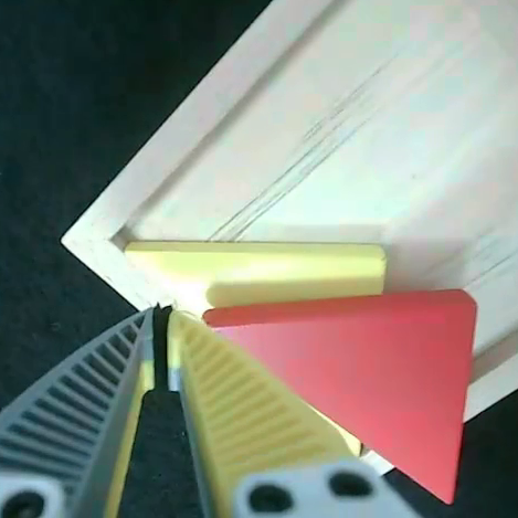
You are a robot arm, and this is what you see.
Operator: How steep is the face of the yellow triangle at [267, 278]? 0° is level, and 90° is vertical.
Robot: 4 deg
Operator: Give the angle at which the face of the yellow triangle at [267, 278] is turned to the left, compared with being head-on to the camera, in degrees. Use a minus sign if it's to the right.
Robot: 0
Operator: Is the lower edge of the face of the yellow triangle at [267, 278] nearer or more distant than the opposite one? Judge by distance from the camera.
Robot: more distant
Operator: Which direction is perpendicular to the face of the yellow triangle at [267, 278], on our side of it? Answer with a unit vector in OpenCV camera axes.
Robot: [-0.01, 0.38, -0.92]
